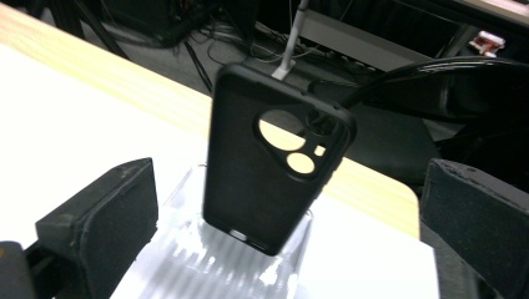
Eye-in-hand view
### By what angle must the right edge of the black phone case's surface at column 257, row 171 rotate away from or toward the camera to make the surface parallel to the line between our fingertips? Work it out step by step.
Normal (right, down, forward): (-0.34, 0.64, -0.69)
Line between the fingertips: (1.00, 0.01, 0.01)
Result: Turn it 20 degrees away from the camera.

